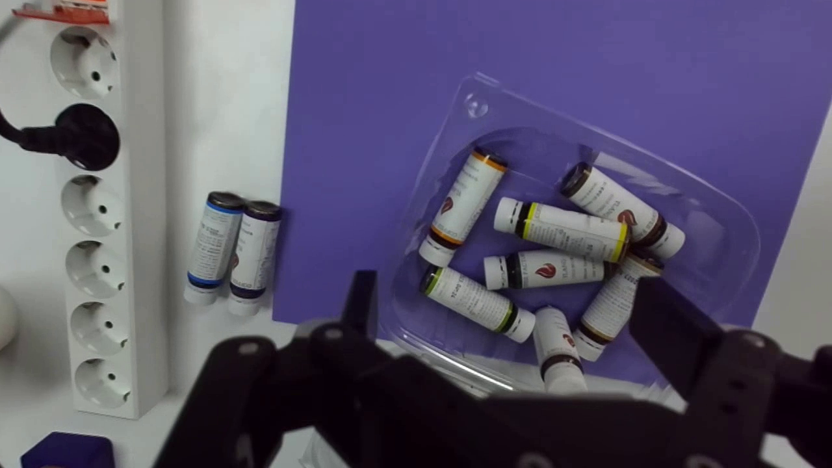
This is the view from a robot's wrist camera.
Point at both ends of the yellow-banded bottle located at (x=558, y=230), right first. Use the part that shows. (x=626, y=249) and (x=495, y=212)
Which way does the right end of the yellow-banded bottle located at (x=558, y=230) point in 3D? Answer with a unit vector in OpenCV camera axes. [0.92, 0.29, -0.28]
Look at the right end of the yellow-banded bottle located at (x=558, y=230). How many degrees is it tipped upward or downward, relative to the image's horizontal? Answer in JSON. {"direction": "down", "degrees": 16}
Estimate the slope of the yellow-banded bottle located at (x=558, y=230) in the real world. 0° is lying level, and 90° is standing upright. 16 degrees
